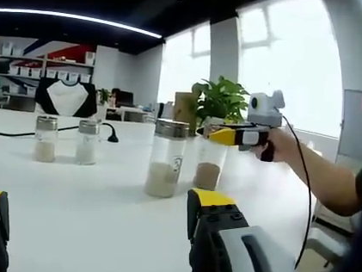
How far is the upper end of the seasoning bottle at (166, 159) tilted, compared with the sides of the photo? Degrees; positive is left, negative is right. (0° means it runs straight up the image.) -9
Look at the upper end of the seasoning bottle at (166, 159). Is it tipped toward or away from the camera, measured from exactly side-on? toward
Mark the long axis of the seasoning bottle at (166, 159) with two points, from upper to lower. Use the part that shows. (171, 120) and (159, 197)
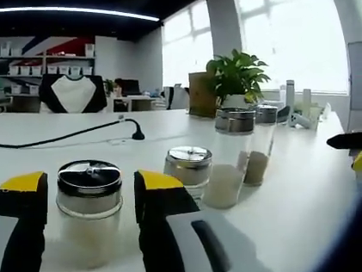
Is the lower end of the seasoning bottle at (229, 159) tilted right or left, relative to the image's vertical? left
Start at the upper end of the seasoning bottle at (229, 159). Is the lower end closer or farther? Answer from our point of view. farther
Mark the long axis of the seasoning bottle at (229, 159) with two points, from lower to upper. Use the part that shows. (217, 208) and (234, 108)
